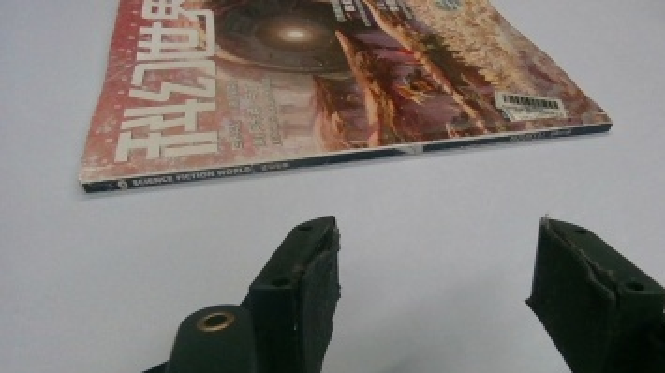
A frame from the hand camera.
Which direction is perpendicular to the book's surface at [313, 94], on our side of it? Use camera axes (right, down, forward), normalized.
x=-0.01, y=-0.71, z=-0.70
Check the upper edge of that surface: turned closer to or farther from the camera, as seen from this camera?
farther
